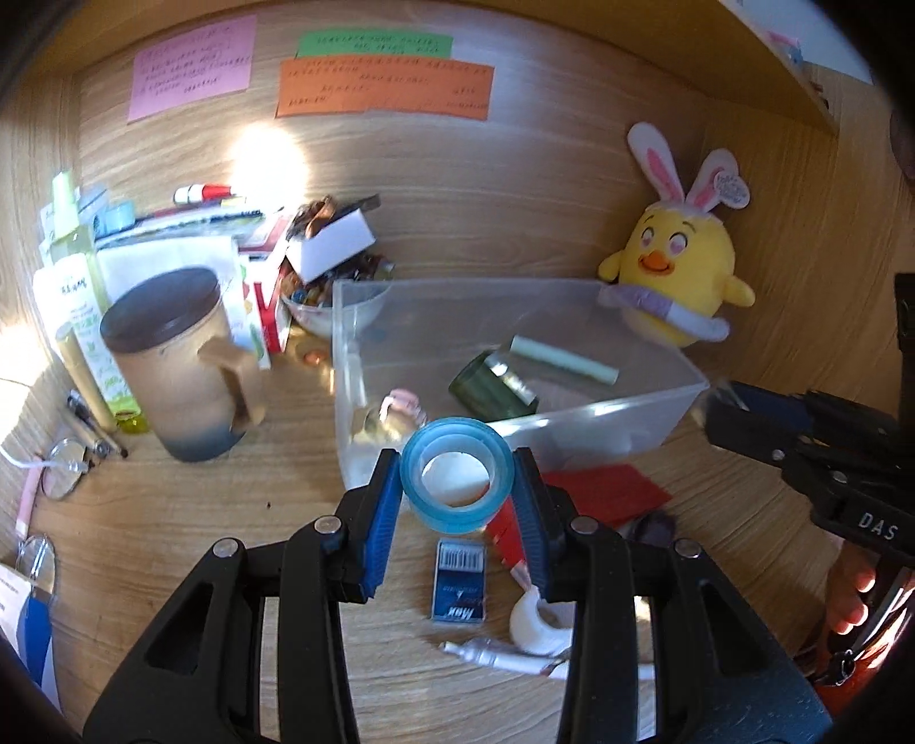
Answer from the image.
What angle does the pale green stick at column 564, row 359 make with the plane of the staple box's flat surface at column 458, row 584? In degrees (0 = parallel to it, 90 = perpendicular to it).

2°.

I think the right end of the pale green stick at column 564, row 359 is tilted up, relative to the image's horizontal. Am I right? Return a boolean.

False

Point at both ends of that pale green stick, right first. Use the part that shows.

column 617, row 377 and column 511, row 342

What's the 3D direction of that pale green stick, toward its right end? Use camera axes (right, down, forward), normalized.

x=0.93, y=0.31, z=-0.20

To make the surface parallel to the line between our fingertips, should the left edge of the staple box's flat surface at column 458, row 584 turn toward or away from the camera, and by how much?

Turn it 4° away from the camera.

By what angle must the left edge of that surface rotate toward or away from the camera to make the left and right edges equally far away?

Turn it 6° away from the camera.

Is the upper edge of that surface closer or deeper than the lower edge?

Deeper.

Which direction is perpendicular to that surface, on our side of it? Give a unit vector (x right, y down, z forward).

x=0.09, y=-0.77, z=-0.63

